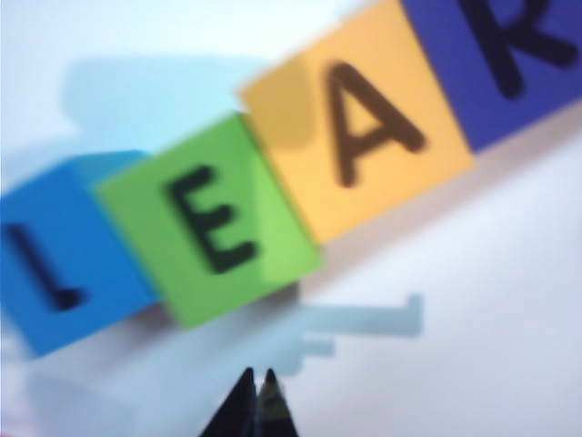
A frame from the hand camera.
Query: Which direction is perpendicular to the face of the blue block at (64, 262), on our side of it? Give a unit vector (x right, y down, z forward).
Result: x=-0.08, y=0.21, z=-0.97
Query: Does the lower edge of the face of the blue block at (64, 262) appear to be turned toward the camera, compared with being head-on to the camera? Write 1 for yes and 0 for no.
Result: 0
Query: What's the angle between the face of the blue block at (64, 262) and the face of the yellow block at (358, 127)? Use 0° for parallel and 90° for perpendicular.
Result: 1°
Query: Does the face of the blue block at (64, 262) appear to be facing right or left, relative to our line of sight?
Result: left
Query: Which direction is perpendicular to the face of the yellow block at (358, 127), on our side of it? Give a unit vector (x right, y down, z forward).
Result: x=-0.06, y=0.21, z=-0.97
